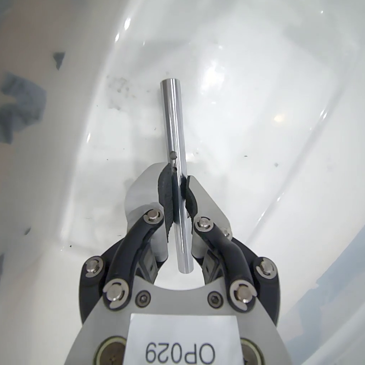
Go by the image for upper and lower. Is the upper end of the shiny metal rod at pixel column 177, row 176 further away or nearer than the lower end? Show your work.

Ends: upper column 170, row 78; lower column 185, row 273
Axis, lower to upper (right, down, forward): [-0.07, -0.97, -0.23]
Result: Nearer

